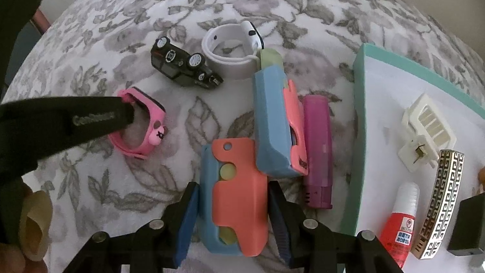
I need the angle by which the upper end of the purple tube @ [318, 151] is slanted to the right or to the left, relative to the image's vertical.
2 degrees left.

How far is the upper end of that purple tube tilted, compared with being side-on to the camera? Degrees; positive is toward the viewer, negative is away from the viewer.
-18

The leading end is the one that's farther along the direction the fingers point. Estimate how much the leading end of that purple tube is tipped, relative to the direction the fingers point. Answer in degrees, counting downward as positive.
-54

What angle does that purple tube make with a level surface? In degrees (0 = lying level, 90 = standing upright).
0 degrees.

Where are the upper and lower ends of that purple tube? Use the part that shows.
[314, 94] and [318, 209]

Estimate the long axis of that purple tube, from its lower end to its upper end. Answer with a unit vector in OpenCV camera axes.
(0.08, -0.93, 0.35)

